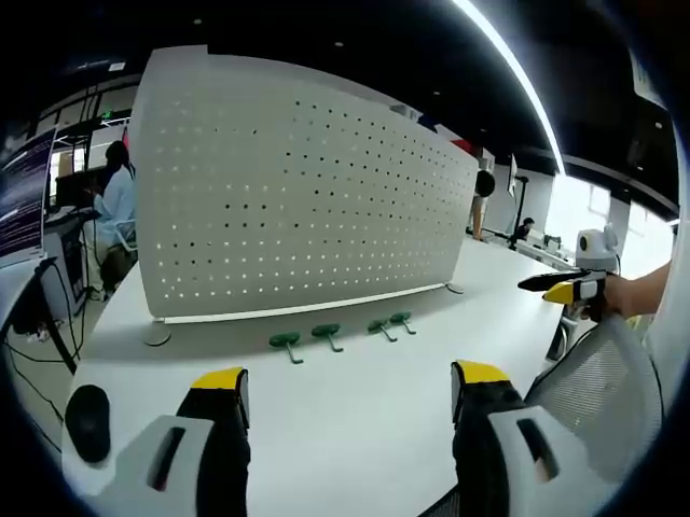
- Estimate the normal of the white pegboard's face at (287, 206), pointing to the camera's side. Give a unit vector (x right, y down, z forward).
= x=0.49, y=0.35, z=-0.80
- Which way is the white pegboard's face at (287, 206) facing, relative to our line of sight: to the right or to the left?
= Right
